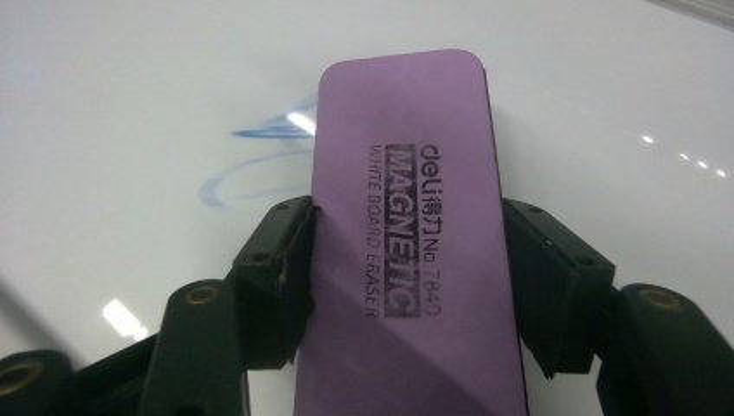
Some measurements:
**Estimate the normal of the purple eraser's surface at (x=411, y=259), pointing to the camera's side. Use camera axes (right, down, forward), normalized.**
x=-0.15, y=-0.31, z=-0.94

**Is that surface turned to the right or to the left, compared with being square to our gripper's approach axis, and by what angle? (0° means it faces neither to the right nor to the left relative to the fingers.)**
11° to the left

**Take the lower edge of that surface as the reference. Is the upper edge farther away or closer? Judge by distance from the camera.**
Farther away

